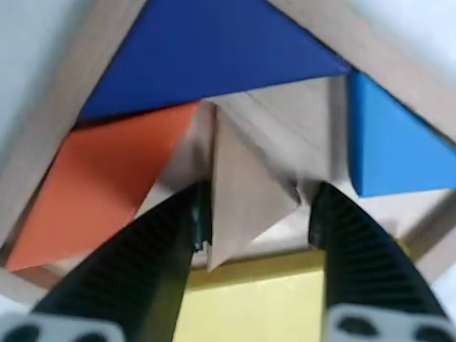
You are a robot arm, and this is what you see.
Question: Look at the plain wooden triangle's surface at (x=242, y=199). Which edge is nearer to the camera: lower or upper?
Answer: The upper edge

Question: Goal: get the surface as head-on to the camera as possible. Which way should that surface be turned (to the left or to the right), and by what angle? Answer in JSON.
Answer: {"turn": "none", "degrees": 0}

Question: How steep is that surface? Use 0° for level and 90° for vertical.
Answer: 2 degrees

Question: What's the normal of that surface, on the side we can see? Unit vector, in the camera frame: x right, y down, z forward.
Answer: [-0.03, 0.42, -0.91]

